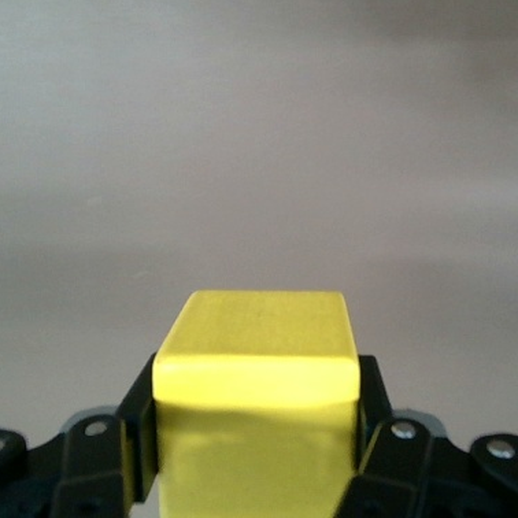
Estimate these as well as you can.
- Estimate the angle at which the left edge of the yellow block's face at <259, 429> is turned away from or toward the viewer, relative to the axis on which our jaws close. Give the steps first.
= Normal (right, down, forward): (-0.06, 0.24, -0.97)
Line between the fingertips: (1.00, -0.01, -0.07)
Result: 0°
